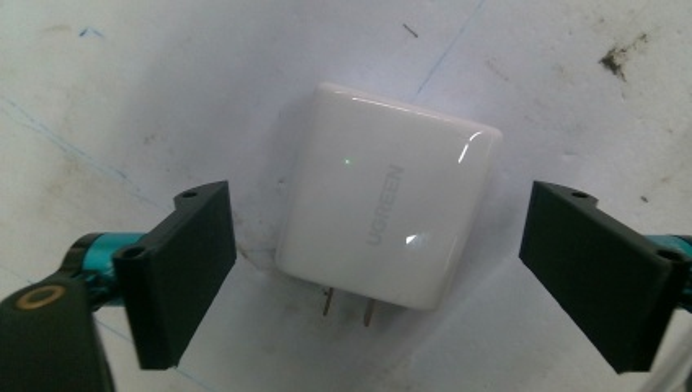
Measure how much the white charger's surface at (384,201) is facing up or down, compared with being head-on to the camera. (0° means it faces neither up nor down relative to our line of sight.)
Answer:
10 deg down
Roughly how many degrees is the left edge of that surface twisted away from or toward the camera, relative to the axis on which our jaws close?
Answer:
3 deg away from the camera
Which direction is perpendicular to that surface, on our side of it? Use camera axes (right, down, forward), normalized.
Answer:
[-0.05, 0.16, -0.99]
